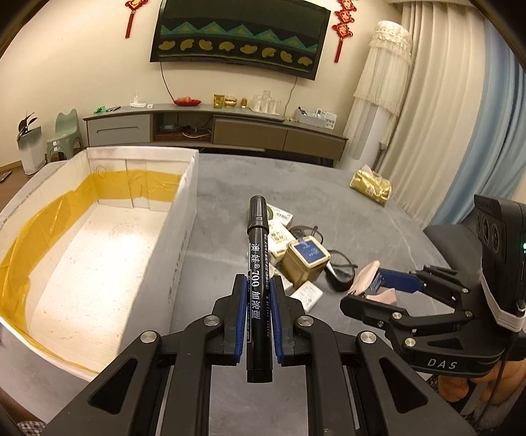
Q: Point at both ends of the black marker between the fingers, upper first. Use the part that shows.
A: [257, 195] and [259, 383]
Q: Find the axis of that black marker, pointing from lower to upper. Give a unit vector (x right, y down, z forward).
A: x=-0.02, y=-0.76, z=0.66
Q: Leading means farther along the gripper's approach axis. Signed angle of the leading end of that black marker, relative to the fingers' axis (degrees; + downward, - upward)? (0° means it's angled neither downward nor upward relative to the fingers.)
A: -36
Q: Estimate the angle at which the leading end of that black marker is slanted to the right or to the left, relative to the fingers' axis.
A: 0 degrees.
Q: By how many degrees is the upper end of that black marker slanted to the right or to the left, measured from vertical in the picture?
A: Left by 1 degree.
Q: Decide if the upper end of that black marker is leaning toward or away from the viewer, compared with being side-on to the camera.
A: Away.
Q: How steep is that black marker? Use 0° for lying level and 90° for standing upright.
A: 12 degrees.
